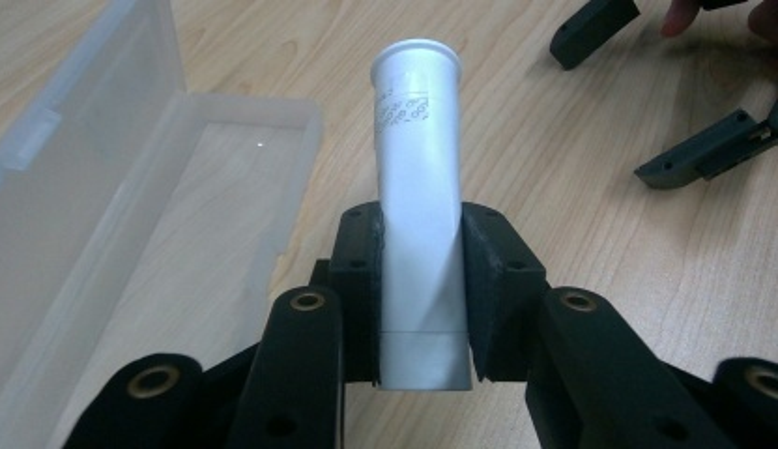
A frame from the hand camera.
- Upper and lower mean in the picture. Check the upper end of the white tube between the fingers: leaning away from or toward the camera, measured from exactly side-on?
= away
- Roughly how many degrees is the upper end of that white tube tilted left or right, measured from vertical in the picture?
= 2° left
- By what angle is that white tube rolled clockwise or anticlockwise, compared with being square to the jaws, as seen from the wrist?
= 1° anticlockwise
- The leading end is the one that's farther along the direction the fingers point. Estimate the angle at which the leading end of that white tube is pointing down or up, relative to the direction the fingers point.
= 59° up
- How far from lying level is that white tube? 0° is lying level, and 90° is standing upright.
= 14°
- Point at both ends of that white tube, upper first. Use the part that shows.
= (414, 39) and (428, 390)
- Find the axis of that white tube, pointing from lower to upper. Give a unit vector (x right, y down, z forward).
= [-0.02, -0.97, 0.24]
